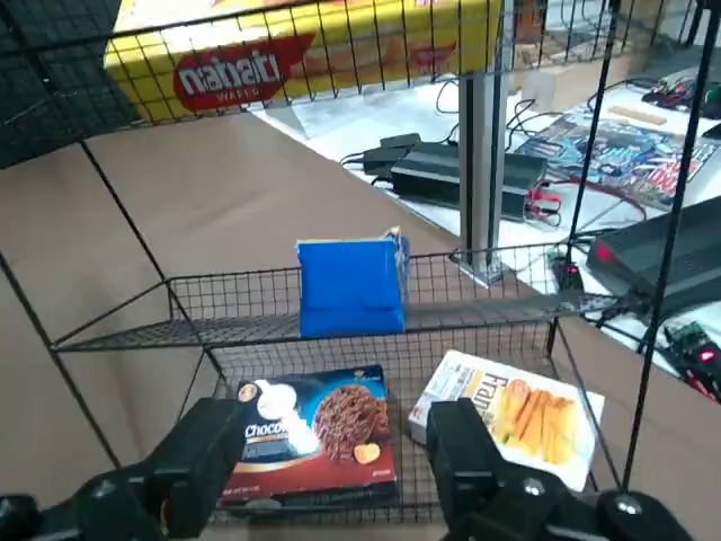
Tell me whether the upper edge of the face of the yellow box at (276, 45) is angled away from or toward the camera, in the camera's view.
Toward the camera.
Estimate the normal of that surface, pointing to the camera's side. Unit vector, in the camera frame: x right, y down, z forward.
(0.01, 0.82, -0.58)
